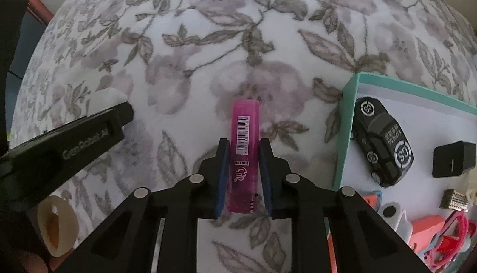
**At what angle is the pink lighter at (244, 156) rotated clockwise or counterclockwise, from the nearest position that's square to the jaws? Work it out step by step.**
Ends: upper (248, 99); lower (240, 213)
Axis, lower to upper (right, down, forward): x=0.07, y=-0.99, z=0.12
Fingers: x=0.01, y=-0.46, z=0.89
Result: 4 degrees clockwise

